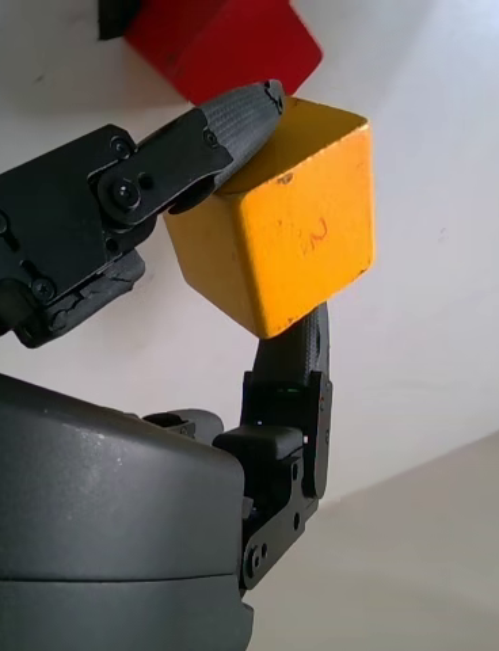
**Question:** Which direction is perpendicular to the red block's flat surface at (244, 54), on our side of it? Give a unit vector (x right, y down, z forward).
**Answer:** x=0.45, y=0.74, z=-0.50

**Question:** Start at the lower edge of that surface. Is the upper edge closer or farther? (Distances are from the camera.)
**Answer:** Closer

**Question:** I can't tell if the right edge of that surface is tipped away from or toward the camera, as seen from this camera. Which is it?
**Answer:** Away

